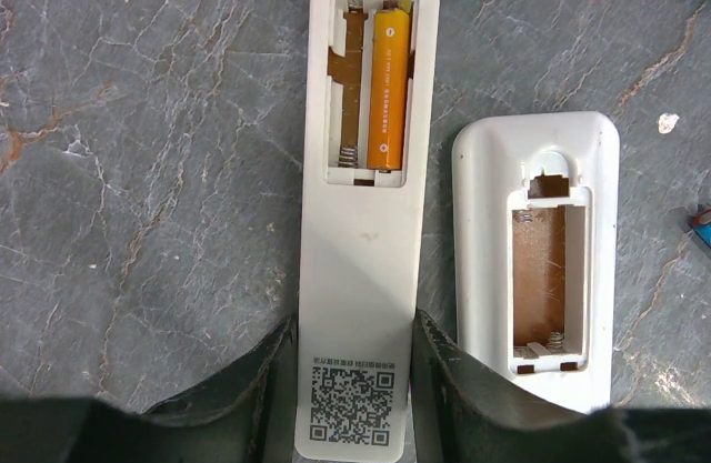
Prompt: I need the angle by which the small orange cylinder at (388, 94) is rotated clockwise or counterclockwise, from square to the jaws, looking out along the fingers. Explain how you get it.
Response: Ends: upper (394, 9); lower (382, 169)
Axis, lower to upper (right, down, forward): (0.06, -0.99, -0.09)
Fingers: (0.00, -0.71, 0.71)
Result: 5 deg CW

